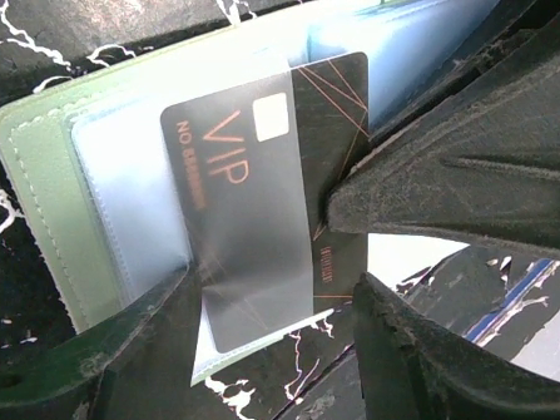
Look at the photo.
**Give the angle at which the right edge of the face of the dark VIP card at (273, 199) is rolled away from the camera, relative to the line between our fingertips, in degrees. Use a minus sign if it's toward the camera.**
27

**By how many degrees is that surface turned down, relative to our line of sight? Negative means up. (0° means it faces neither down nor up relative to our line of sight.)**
29

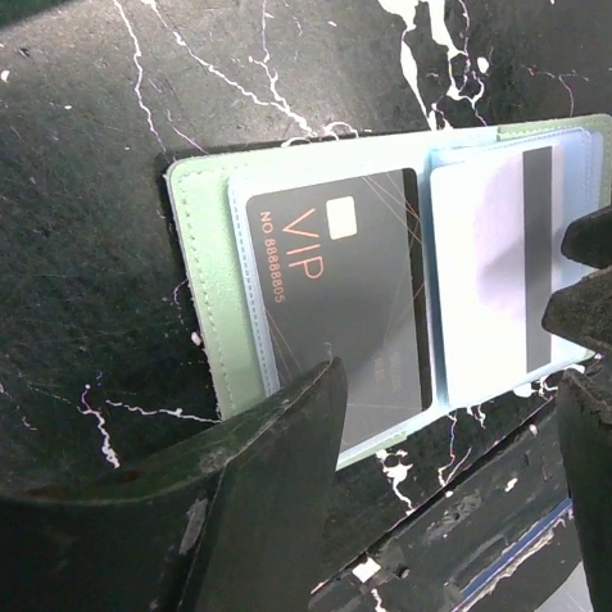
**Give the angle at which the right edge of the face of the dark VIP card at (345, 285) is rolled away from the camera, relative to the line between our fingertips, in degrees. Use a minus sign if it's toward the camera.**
36

